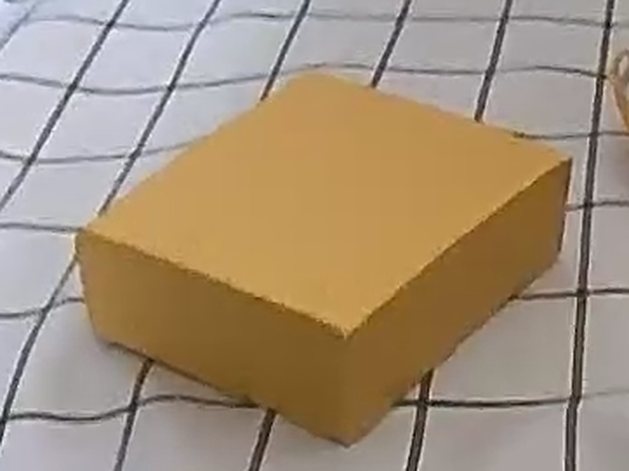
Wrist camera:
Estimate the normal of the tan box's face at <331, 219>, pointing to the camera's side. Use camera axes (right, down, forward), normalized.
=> x=-0.07, y=-0.80, z=-0.60
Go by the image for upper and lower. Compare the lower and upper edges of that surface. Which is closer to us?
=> lower
